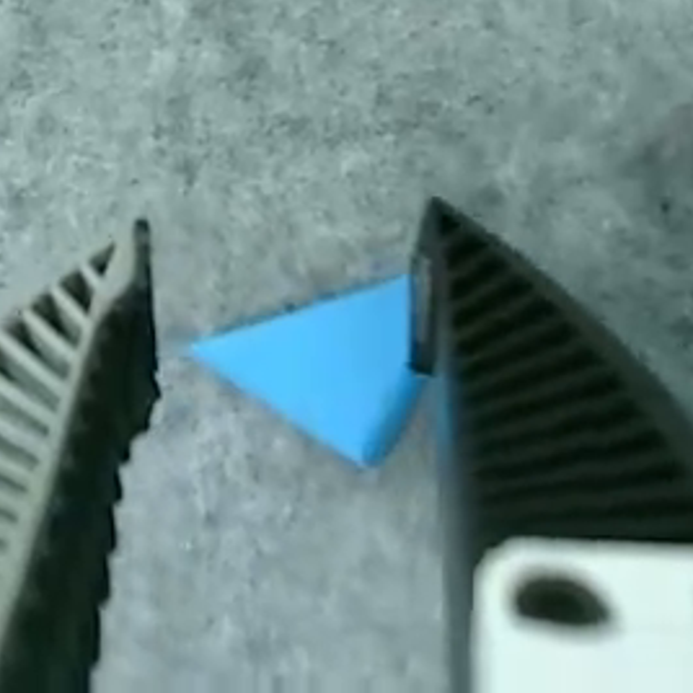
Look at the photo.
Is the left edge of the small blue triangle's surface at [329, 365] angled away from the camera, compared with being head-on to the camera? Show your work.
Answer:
Normal (right, down, forward): x=-0.21, y=-0.07, z=-0.97
Result: Yep
